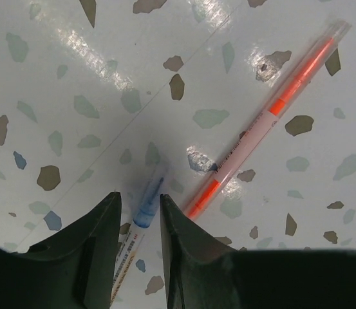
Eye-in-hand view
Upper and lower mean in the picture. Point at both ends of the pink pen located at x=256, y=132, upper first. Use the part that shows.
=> x=345, y=21 and x=188, y=217
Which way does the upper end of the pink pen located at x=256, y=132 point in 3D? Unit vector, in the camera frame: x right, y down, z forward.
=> x=0.56, y=-0.79, z=-0.26
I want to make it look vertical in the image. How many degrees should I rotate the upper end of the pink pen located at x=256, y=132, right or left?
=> turn it left by 39 degrees
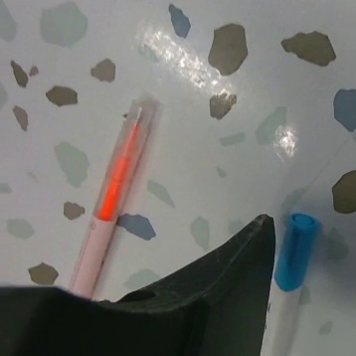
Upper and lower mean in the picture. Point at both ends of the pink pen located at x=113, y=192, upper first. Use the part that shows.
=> x=147, y=97 and x=76, y=295
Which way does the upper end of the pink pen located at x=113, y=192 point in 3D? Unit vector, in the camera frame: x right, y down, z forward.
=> x=0.33, y=-0.87, z=-0.38
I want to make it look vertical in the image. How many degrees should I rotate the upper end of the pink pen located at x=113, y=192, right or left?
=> turn it left by 20 degrees
